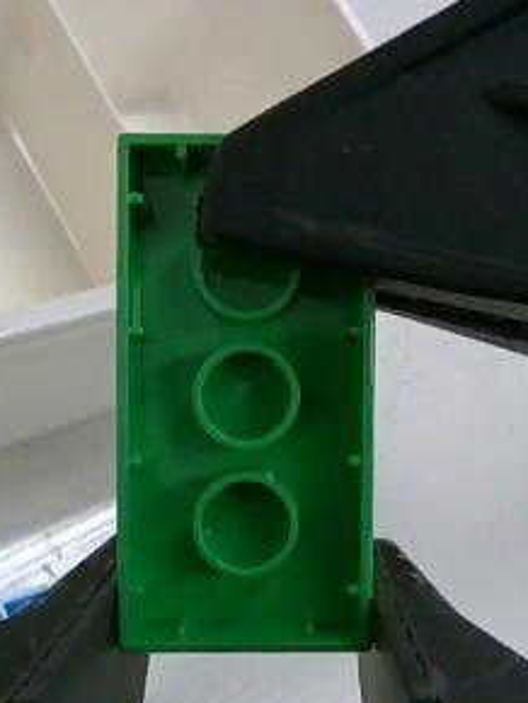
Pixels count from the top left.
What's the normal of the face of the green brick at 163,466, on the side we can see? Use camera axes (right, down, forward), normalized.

[-0.03, -0.08, -1.00]

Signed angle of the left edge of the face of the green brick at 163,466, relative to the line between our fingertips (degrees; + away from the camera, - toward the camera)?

-1

